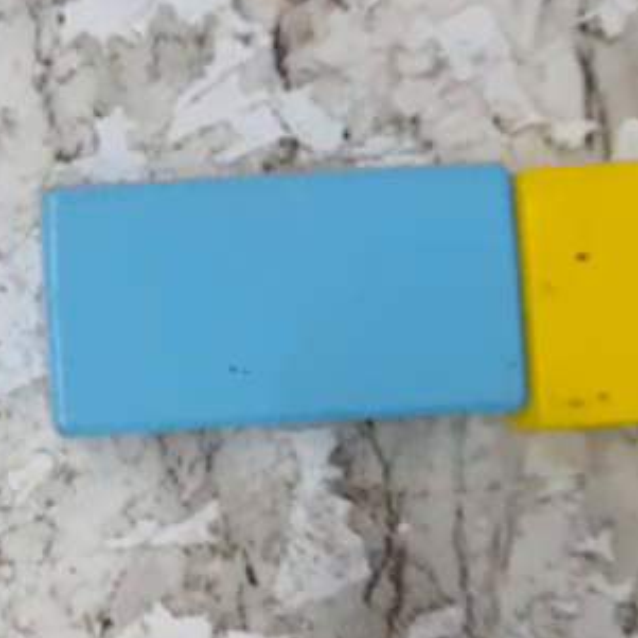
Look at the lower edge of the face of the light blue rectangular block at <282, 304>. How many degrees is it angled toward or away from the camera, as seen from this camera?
2° toward the camera
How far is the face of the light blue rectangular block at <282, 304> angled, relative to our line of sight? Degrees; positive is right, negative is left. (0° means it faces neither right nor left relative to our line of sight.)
11
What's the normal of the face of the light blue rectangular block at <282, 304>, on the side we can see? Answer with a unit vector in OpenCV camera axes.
[0.22, -0.03, -0.98]
